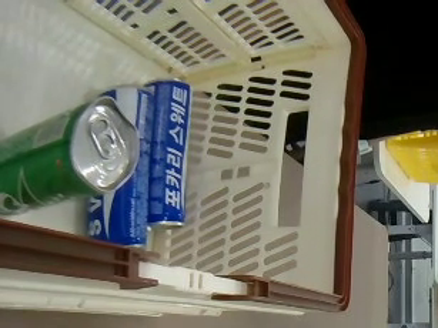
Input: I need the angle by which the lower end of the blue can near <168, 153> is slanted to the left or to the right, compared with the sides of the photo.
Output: 2° left
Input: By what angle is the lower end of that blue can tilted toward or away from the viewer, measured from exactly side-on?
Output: 12° toward
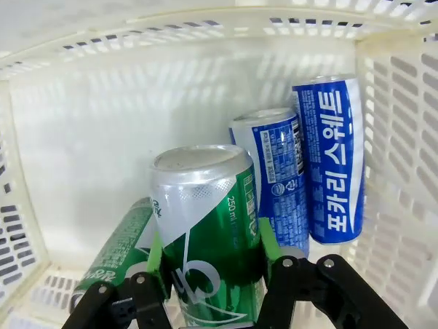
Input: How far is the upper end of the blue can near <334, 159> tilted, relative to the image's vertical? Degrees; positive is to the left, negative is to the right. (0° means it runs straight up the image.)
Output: 4
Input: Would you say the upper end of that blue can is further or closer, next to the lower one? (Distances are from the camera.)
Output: Closer
